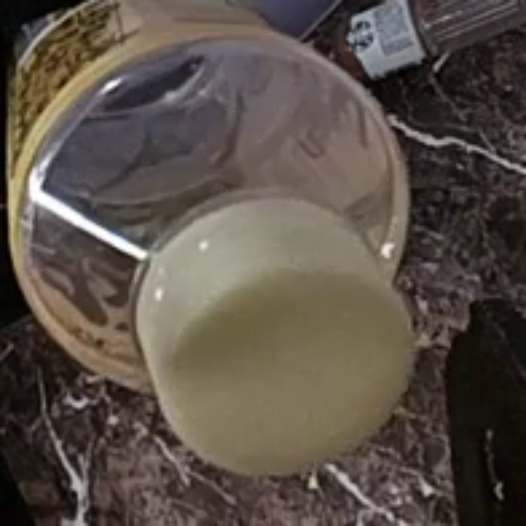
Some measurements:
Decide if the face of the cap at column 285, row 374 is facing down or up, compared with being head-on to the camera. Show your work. Normal (right, down, forward): x=0.15, y=0.34, z=-0.93
Result: down
